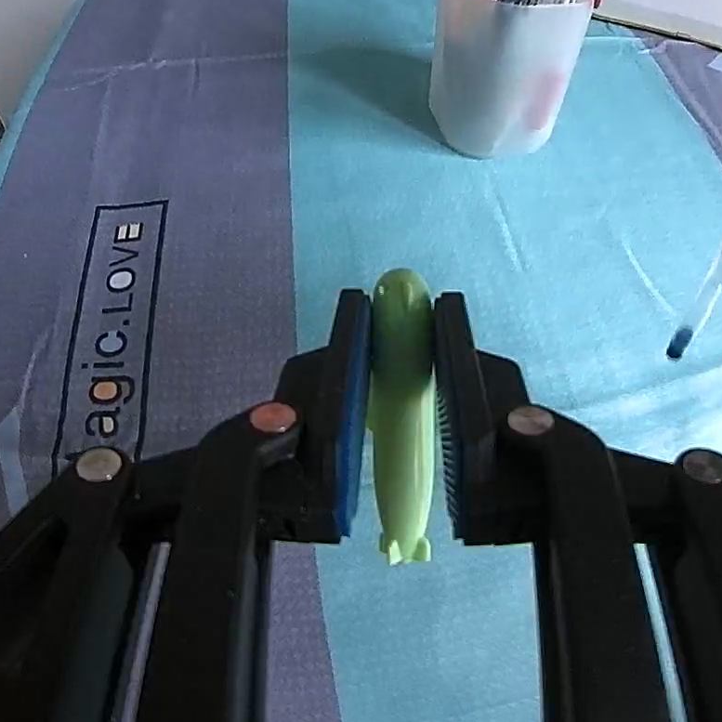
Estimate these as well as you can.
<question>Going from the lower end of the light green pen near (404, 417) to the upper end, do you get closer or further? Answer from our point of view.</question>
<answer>closer</answer>
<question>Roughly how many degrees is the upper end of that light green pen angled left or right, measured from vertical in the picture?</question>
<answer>left by 1 deg</answer>
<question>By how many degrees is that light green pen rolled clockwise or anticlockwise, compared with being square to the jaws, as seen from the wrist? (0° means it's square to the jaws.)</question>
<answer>anticlockwise by 1 deg</answer>
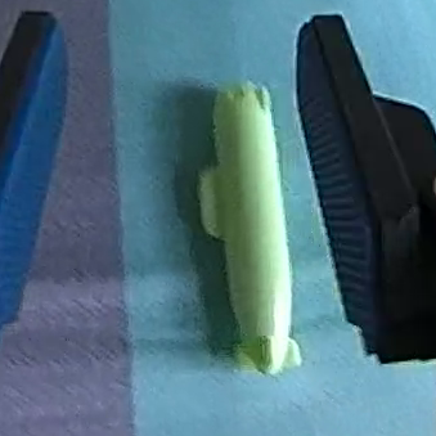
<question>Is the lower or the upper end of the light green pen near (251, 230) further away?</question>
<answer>upper</answer>
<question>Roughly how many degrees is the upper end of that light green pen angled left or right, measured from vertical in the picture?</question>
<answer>left by 7 deg</answer>
